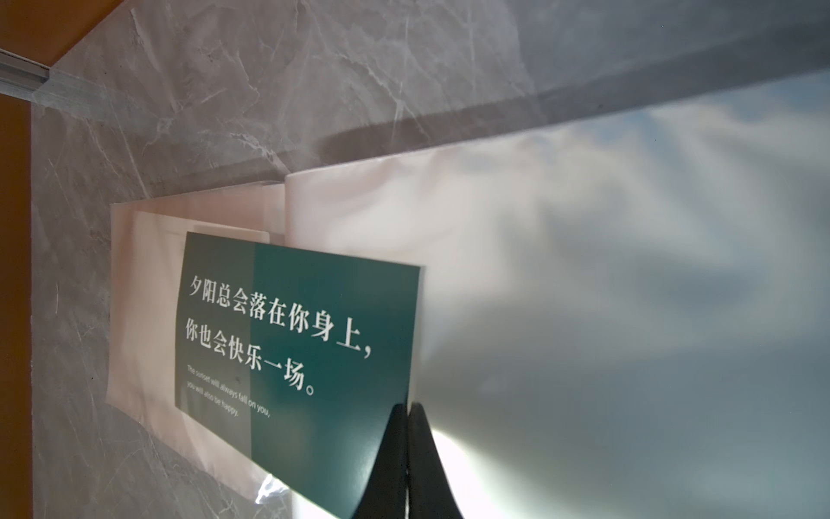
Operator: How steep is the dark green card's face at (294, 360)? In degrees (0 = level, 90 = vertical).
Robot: 2°.
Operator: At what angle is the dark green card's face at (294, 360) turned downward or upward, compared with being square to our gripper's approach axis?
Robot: 28° upward.
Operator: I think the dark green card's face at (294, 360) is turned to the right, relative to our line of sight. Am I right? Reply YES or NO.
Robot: NO
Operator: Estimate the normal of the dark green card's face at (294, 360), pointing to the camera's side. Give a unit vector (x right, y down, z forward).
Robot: x=-0.44, y=-0.01, z=-0.90
